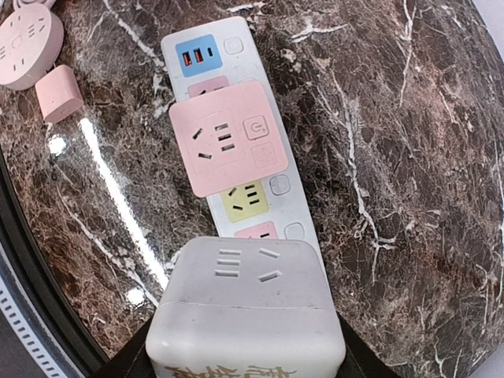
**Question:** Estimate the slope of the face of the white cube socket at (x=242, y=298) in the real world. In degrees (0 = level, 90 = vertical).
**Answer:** 71 deg

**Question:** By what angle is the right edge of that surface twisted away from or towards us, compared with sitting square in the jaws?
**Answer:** away from us by 3 deg

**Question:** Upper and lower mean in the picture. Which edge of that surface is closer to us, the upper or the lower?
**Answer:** the lower edge

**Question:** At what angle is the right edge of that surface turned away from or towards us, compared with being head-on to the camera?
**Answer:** away from us by 3 deg

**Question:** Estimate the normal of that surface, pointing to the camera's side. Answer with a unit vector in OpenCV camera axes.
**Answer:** (0.05, -0.93, -0.37)

